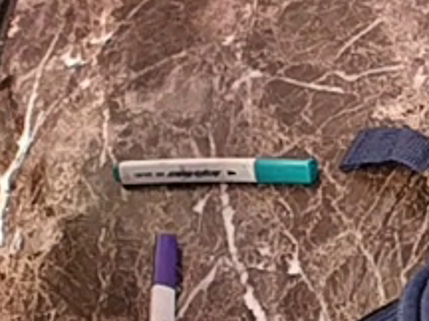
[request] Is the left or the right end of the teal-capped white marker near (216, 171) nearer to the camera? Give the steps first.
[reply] Ends: right (319, 172); left (113, 174)
Axis, left to right (right, down, forward): (0.85, 0.02, -0.52)
Result: Right.
